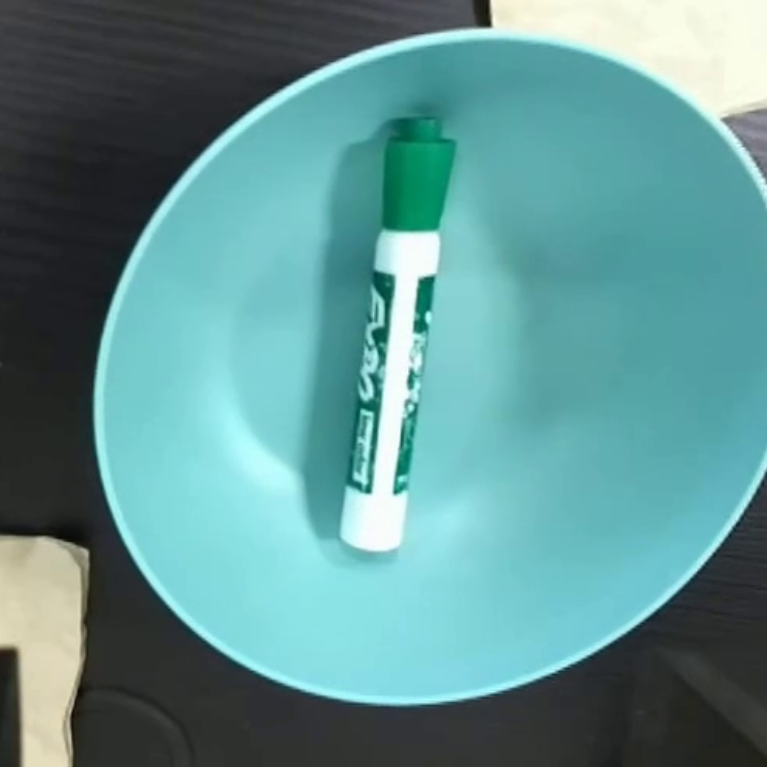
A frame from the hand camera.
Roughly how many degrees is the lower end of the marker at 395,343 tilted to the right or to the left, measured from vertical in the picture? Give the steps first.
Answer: Ends: lower 370,551; upper 423,118
Result: 7 degrees to the left
